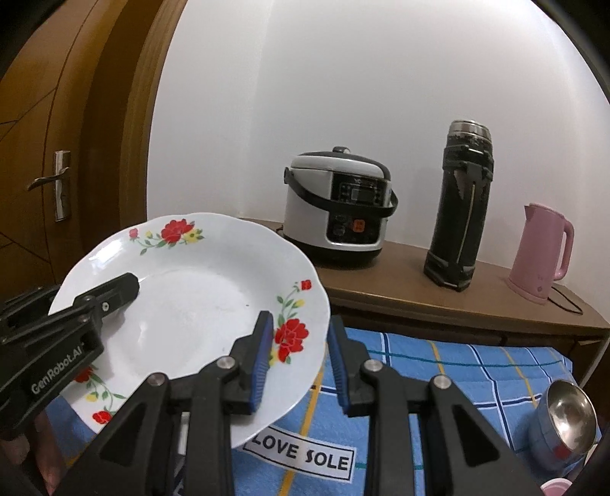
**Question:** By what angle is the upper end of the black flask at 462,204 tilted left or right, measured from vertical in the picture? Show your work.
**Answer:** Ends: upper 465,120; lower 445,287
Result: 7 deg right

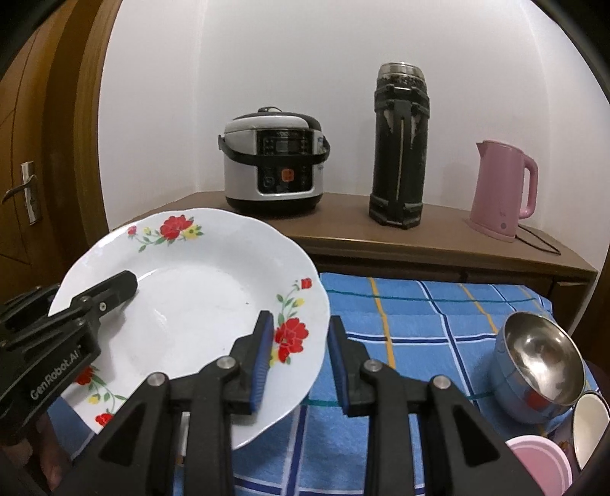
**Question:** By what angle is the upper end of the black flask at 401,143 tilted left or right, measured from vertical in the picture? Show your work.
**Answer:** Ends: upper 401,62; lower 392,226
Result: 3 deg right

